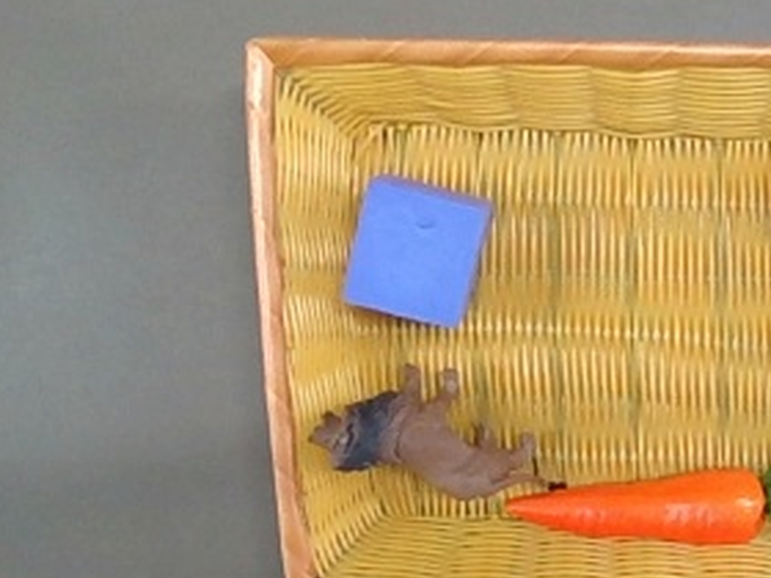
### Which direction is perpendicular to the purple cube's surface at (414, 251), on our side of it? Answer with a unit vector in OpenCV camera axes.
[-0.15, 0.10, -0.98]

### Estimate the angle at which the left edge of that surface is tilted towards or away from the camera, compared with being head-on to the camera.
7 degrees away

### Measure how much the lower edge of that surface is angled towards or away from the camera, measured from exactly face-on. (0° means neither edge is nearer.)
4 degrees away

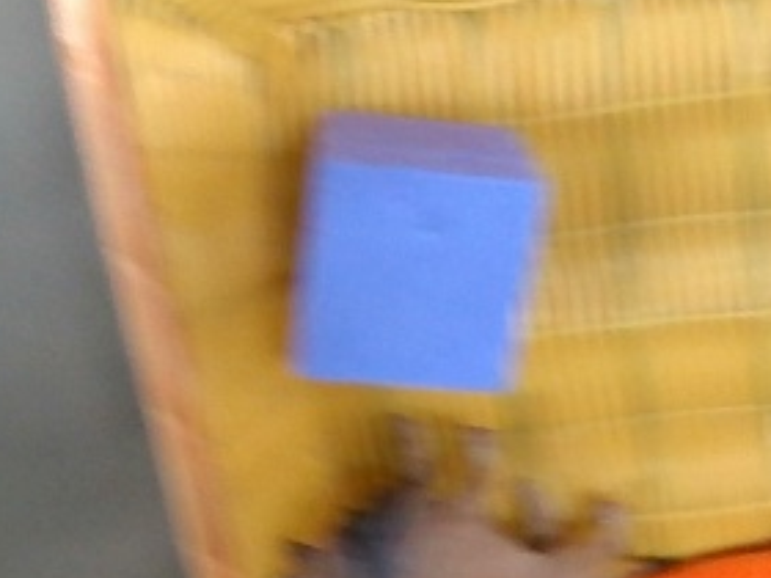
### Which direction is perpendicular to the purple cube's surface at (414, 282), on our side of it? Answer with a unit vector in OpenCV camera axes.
[0.04, 0.32, -0.95]

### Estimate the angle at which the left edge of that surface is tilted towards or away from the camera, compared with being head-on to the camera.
4 degrees towards

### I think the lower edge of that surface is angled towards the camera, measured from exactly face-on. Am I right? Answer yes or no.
no

